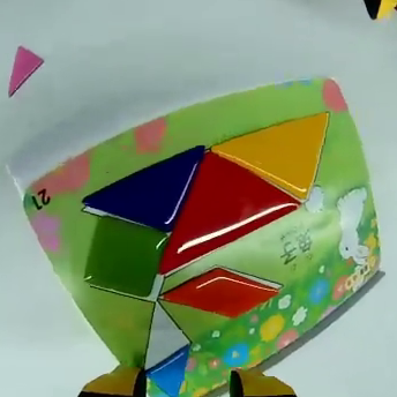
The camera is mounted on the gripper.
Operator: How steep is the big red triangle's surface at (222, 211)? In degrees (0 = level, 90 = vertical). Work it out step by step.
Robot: Normal (right, down, forward): [0.29, 0.01, -0.96]
Up: [0.27, 0.01, -0.96]
Result: 1°.
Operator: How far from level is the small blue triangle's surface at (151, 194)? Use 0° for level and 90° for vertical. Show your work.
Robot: Normal (right, down, forward): [0.28, 0.00, -0.96]
Up: [0.27, 0.01, -0.96]
Result: 1°.
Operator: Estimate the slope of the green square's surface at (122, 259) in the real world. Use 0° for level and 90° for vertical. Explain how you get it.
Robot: Normal (right, down, forward): [0.28, 0.01, -0.96]
Up: [0.27, 0.01, -0.96]
Result: 1°.
